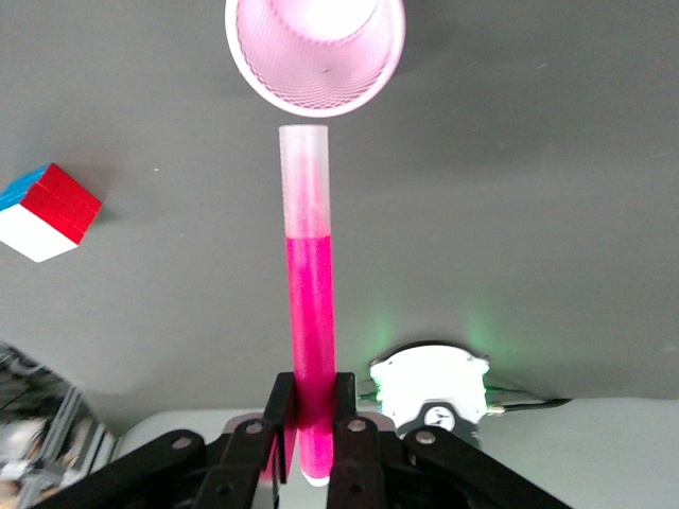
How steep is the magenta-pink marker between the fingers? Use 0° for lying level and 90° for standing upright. 37 deg
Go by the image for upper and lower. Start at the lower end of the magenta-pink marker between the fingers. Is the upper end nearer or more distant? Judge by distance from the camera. nearer
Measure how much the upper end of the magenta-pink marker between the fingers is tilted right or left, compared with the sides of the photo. 2 deg left
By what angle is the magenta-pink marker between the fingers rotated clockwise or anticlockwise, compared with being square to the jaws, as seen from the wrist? 0 deg
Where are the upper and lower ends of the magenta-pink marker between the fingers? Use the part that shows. [306, 125] and [317, 485]
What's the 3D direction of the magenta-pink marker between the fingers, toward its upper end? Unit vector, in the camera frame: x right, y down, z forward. [-0.01, -0.98, -0.19]
